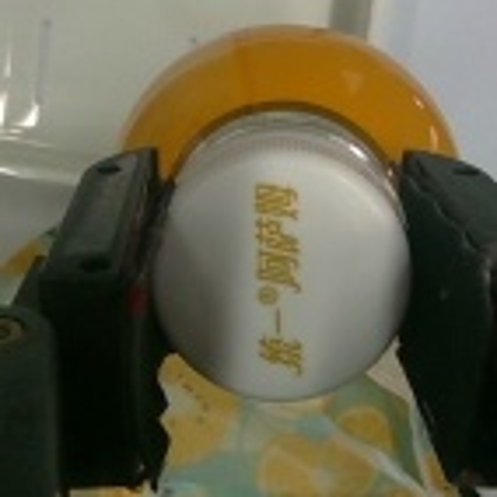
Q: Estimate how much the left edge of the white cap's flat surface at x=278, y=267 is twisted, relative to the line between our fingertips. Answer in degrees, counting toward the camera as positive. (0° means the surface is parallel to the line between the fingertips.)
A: -4
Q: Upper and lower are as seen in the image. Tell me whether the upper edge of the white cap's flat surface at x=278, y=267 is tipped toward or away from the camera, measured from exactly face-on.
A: toward
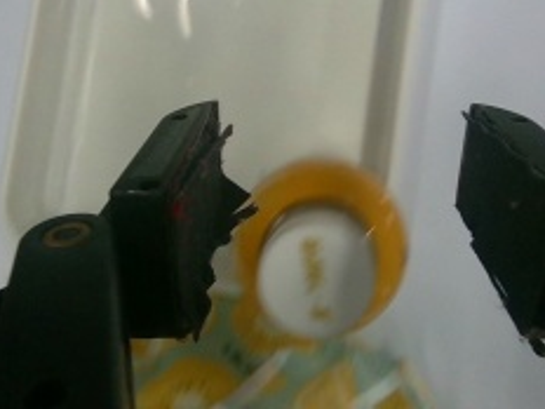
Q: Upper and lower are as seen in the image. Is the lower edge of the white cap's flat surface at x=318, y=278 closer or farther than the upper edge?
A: farther
